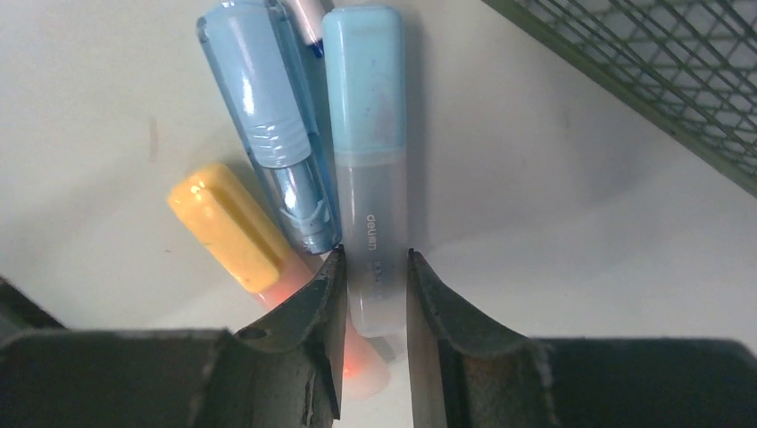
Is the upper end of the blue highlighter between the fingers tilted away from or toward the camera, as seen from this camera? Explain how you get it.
Ends: upper <366, 6>; lower <379, 336>
Axis, lower to upper (right, down, forward): [-0.03, -0.90, -0.43]
Result: Toward.
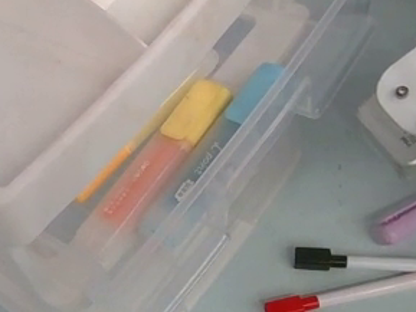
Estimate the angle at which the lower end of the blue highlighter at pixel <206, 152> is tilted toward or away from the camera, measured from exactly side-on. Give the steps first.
Ends: lower <142, 235>; upper <277, 62>
Axis, upper to lower (right, down, forward): [-0.54, 0.71, -0.46]
Result: Toward by 28°.
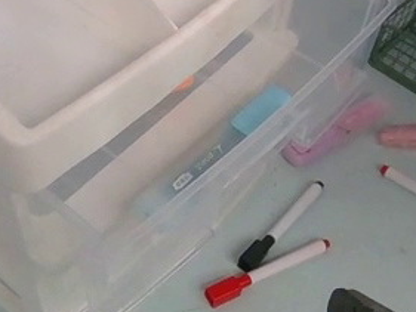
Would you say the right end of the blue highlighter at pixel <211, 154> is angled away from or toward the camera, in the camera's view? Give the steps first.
Ends: right <285, 89>; left <140, 216>
Axis, left to right (right, down, forward): [0.68, -0.59, 0.43]
Result: Away.
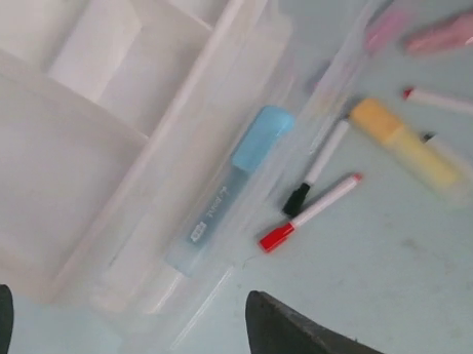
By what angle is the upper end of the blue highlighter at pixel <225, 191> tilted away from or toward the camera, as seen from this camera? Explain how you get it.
Ends: upper <279, 107>; lower <175, 269>
Axis, lower to upper (right, down, forward): [0.53, -0.84, 0.14]
Result: Away by 6°.
